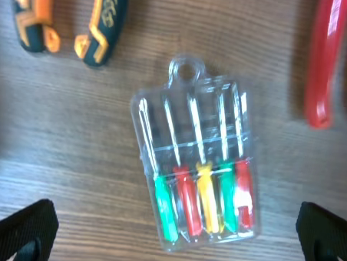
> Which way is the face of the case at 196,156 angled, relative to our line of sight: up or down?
down
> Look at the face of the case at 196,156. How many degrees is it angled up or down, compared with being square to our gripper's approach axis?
up by 10°
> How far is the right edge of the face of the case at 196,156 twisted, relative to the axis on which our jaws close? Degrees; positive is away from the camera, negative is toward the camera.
1
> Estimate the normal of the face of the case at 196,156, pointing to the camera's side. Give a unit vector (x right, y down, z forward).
x=0.00, y=0.28, z=-0.96
